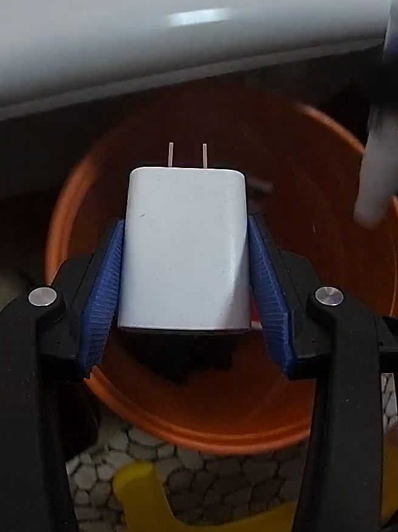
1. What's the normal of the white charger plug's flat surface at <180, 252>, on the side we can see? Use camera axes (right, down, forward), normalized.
[0.07, -0.30, -0.95]
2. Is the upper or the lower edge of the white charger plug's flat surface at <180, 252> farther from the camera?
the upper edge
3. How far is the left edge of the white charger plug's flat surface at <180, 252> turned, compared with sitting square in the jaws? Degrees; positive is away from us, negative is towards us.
-2
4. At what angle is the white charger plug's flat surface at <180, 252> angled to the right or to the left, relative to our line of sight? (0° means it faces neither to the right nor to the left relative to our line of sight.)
to the right by 2°
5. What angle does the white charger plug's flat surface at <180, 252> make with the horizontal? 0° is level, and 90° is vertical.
16°
